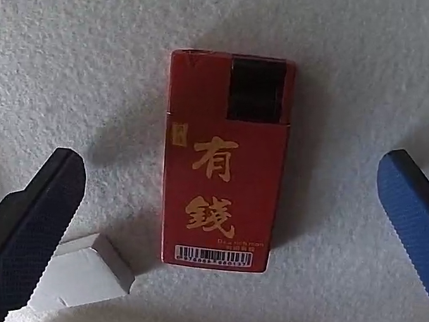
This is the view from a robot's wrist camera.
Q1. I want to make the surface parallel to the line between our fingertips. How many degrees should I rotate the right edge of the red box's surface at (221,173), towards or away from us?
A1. turn it away from us by 1 degree

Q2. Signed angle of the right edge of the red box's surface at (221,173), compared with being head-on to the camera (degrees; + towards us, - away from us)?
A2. 3

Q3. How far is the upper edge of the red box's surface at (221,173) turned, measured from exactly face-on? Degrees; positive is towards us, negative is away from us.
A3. 25

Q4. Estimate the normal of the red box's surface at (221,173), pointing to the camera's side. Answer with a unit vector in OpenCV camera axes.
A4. x=-0.06, y=0.39, z=-0.92

